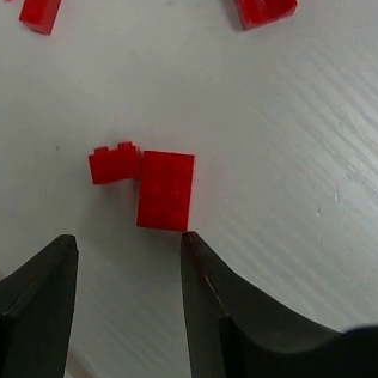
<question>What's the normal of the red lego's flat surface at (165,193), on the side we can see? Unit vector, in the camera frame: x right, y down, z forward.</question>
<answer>(0.00, 0.01, -1.00)</answer>
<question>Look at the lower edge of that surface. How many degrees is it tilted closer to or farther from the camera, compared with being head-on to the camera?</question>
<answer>farther from the camera by 1°</answer>
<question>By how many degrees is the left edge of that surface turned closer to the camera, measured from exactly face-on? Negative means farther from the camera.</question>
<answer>-3</answer>
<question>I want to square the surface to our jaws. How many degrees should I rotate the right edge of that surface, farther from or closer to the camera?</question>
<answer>turn it farther from the camera by 5°</answer>
